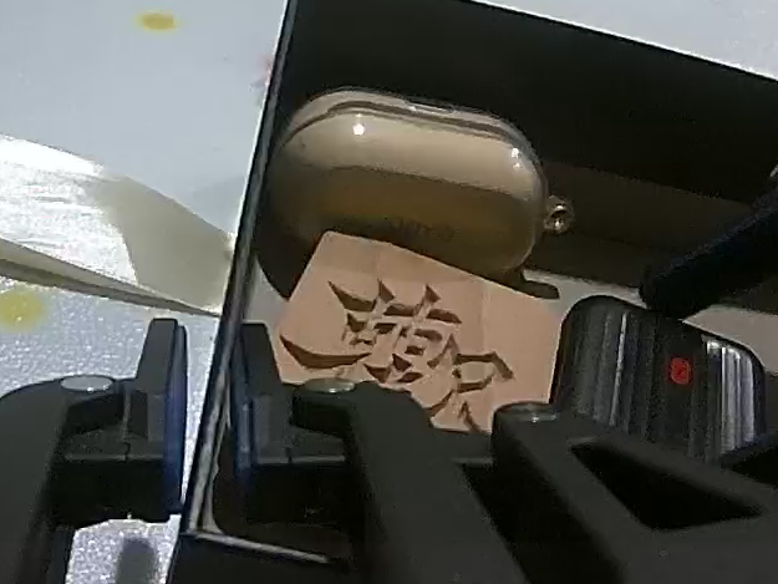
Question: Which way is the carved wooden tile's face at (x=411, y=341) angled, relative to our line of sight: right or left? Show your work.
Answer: Normal (right, down, forward): x=0.27, y=-0.69, z=-0.67
Result: right

